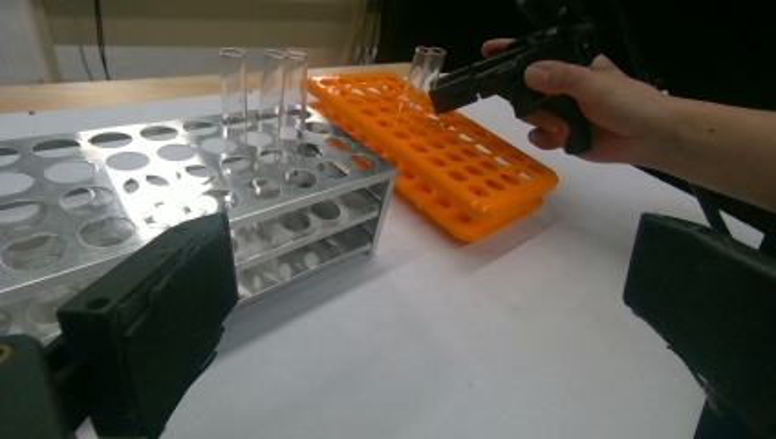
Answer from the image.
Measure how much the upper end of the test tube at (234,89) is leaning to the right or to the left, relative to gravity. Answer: 0 deg
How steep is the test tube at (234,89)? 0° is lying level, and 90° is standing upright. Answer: 87 deg
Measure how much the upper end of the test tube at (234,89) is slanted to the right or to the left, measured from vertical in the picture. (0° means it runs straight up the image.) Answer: 0 deg
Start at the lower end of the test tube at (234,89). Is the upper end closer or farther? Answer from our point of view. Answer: closer
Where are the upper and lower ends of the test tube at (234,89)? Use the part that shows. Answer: (234,49) and (234,127)
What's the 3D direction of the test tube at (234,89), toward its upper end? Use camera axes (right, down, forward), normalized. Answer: (0.24, -0.73, -0.64)
